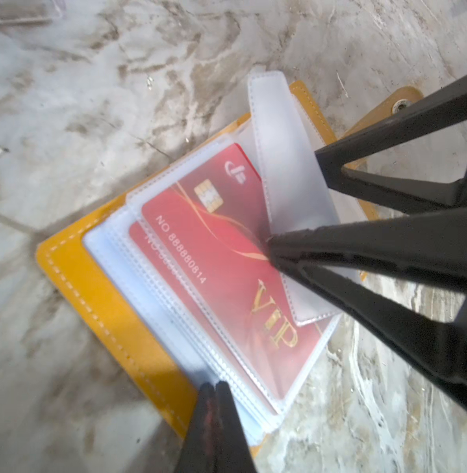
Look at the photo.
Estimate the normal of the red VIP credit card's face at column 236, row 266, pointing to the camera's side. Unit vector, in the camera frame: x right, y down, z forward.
[0.49, -0.22, -0.84]
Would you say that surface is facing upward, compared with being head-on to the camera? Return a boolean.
True
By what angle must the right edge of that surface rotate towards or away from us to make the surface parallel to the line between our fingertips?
Turn it 24 degrees towards us.
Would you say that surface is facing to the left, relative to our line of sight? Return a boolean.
False
